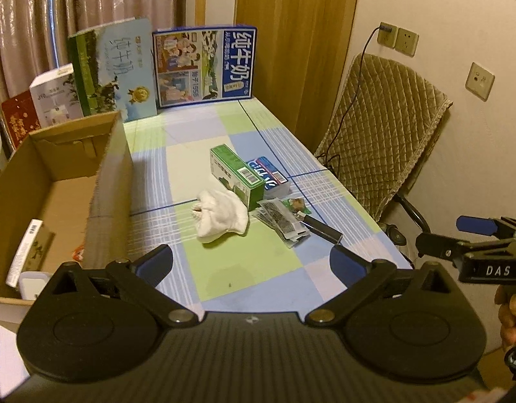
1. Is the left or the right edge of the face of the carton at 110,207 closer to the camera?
left
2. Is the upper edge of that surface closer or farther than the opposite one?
farther
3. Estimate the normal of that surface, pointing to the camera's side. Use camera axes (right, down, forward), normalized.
x=0.95, y=-0.15, z=0.29
